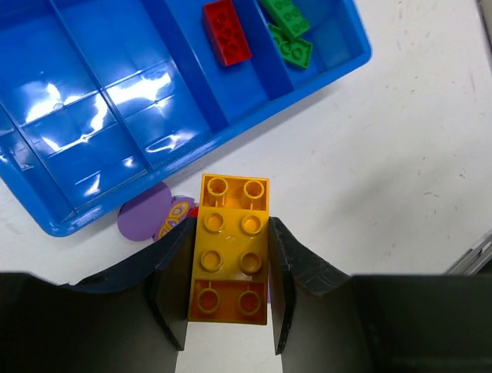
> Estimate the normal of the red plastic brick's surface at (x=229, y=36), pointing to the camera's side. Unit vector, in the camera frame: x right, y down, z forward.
(0.31, 0.09, -0.95)
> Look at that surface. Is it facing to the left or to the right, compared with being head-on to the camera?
Right.
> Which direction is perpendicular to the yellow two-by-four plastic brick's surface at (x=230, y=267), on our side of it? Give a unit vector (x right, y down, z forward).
(0.08, -0.29, -0.95)
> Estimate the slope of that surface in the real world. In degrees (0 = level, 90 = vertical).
27 degrees.
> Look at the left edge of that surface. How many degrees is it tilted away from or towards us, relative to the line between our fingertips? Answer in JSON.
{"direction": "towards", "degrees": 5}
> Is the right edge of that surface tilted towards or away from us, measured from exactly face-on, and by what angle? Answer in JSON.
{"direction": "away", "degrees": 2}
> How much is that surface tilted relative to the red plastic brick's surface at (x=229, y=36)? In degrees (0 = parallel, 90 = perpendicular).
25 degrees.
